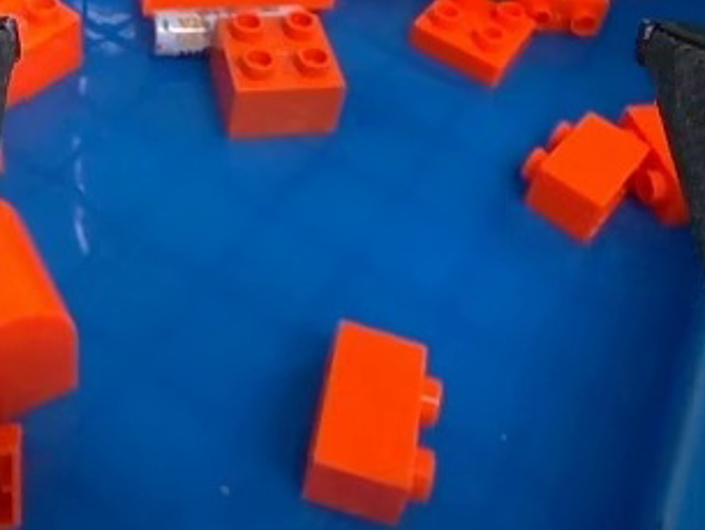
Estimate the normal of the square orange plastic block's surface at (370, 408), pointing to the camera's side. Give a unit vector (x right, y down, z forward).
x=0.19, y=-0.51, z=-0.84
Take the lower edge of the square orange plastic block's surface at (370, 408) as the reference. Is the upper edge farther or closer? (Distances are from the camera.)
Farther.
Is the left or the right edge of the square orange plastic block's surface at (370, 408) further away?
Right.
